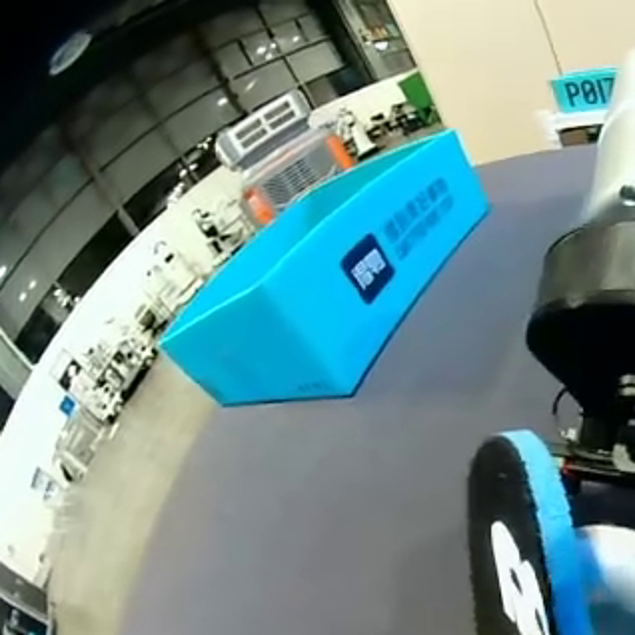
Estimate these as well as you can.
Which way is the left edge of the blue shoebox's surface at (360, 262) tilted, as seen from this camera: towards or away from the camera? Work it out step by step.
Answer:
Normal (right, down, forward): [0.61, -0.14, -0.78]
Result: towards
